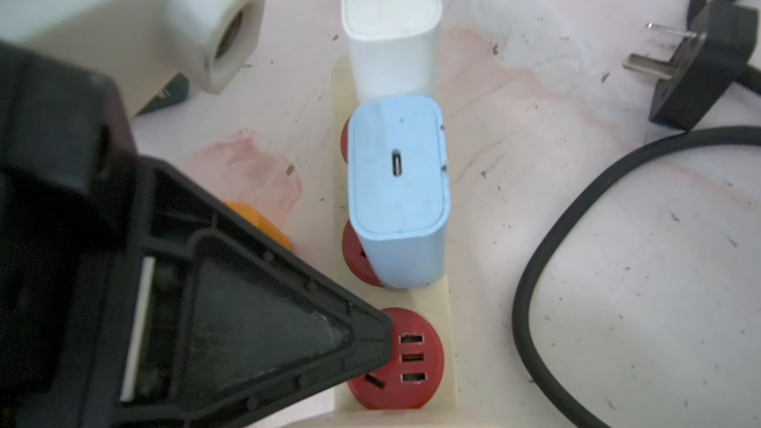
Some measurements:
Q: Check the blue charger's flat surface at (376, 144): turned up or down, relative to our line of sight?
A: up
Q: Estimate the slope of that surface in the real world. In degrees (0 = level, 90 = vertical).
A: 10°
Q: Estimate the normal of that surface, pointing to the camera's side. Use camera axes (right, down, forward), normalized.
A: (-0.04, -0.55, -0.84)
